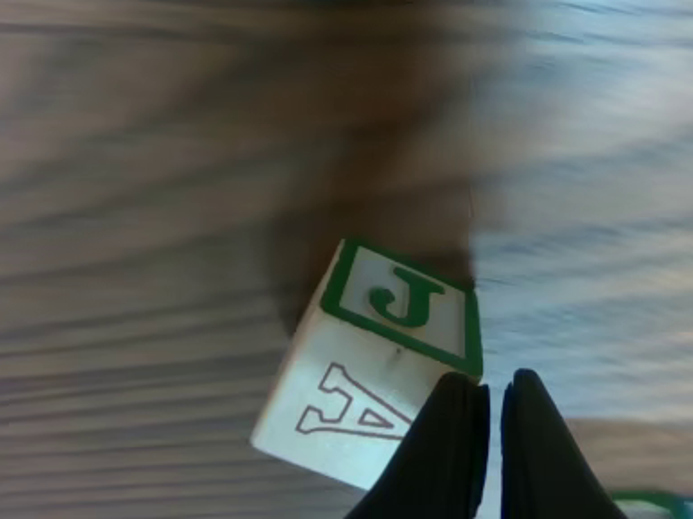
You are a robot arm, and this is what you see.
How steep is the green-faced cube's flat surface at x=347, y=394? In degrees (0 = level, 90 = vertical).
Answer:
13°
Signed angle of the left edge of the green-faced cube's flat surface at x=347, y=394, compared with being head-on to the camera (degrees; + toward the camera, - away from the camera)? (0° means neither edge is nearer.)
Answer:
-13
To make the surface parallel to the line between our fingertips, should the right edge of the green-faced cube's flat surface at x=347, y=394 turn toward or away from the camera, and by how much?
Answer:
0°
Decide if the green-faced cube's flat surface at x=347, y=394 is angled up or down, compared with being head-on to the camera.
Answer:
down
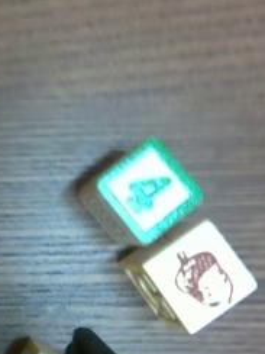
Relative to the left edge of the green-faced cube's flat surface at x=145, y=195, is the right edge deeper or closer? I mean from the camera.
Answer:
deeper
